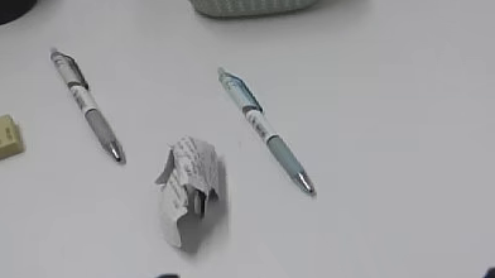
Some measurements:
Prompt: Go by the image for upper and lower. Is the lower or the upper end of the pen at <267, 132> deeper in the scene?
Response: the upper end

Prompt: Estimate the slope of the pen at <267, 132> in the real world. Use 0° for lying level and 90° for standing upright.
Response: 2°

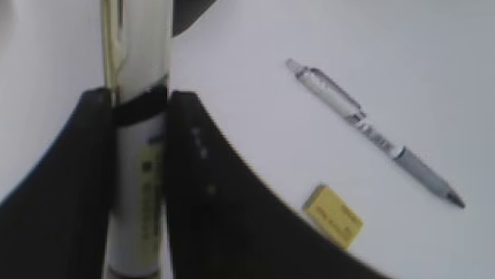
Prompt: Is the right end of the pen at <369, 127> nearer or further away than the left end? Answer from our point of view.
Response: further away

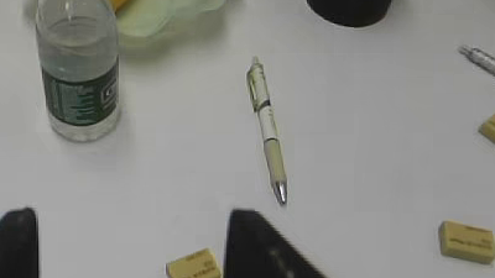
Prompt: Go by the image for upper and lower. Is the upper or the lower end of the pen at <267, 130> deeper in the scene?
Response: the upper end

